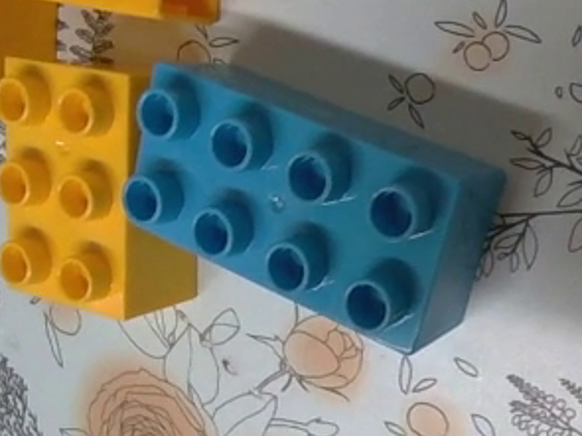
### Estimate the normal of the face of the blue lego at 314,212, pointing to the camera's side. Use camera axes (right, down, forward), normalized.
x=-0.61, y=0.15, z=-0.78

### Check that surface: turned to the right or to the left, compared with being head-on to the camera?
Left.

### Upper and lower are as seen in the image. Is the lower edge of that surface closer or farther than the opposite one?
Farther.

